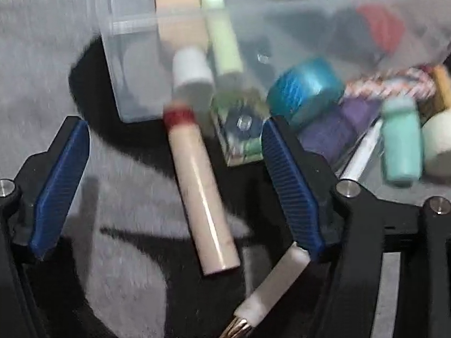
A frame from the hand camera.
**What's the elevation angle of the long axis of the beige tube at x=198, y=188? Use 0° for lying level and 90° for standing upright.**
1°

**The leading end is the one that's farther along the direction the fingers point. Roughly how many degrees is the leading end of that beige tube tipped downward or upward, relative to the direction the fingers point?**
Upward by 28°

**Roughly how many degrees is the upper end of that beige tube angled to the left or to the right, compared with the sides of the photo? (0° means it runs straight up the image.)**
To the left by 15°

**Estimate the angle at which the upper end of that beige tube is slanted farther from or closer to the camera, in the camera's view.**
Farther from the camera by 21°

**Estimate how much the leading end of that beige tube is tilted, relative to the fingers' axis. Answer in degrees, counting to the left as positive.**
13

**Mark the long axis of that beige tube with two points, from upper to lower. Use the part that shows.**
x=176, y=102 and x=221, y=272

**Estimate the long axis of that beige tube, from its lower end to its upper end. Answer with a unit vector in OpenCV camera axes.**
(-0.28, -0.89, 0.36)

